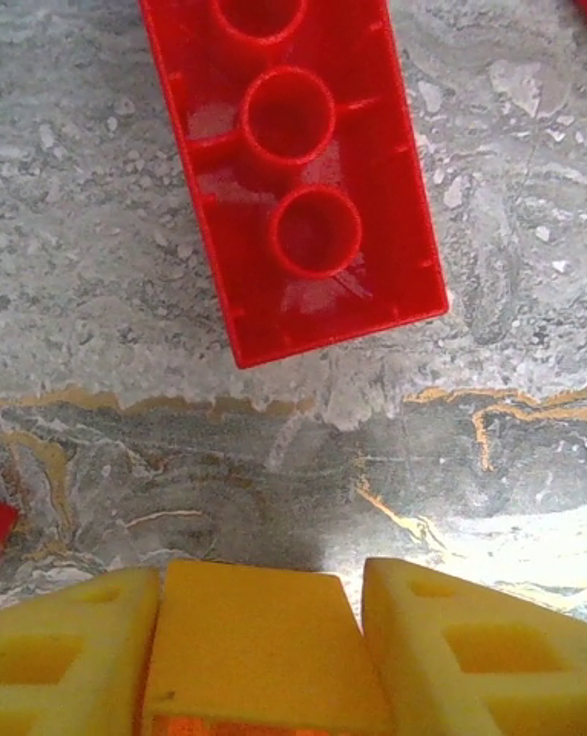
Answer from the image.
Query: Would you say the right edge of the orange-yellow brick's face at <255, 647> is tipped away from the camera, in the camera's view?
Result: Yes.
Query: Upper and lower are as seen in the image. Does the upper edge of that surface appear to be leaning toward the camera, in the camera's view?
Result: No.
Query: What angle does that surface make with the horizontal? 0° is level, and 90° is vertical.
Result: 85°.
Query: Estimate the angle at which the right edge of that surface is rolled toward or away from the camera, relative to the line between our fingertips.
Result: 11° away from the camera.
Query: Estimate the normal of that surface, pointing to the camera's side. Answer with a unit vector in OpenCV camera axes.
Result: [0.20, -0.96, -0.21]
